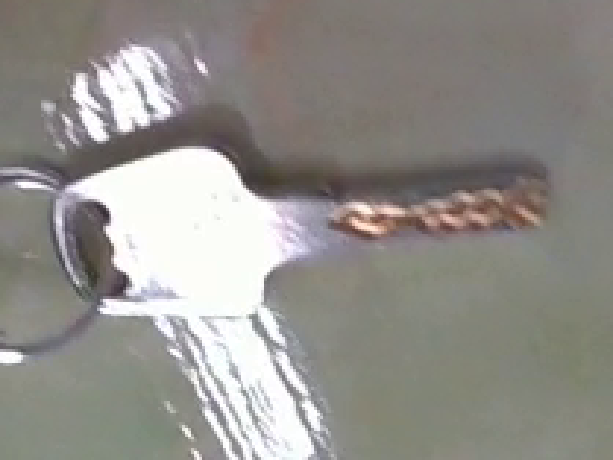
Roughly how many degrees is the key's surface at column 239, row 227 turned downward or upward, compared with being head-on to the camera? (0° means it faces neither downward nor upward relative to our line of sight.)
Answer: downward by 35 deg
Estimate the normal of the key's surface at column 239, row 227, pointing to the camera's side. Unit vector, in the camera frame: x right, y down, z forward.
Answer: [-0.05, 0.58, -0.81]
